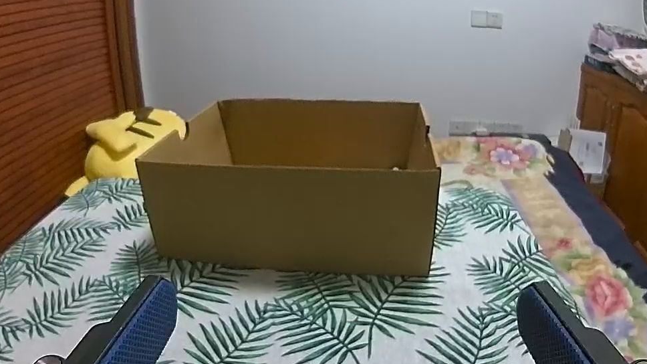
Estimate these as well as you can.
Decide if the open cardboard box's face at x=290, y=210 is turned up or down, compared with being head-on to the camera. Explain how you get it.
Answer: Normal (right, down, forward): x=-0.14, y=0.48, z=-0.87
Result: down
